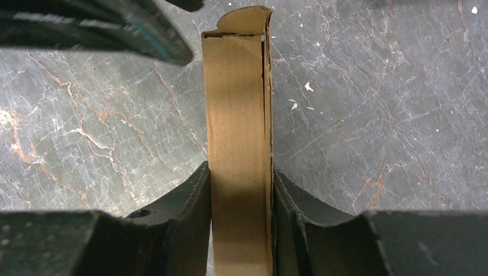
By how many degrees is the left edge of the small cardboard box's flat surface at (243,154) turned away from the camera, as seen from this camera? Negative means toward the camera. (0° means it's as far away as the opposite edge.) 6
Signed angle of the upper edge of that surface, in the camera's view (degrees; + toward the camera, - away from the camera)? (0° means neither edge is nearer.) 7
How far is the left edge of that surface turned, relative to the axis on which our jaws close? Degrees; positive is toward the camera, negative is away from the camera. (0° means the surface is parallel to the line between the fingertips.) -6
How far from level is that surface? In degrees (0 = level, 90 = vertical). 9 degrees
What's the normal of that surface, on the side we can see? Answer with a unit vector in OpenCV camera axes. x=-0.10, y=0.06, z=-0.99
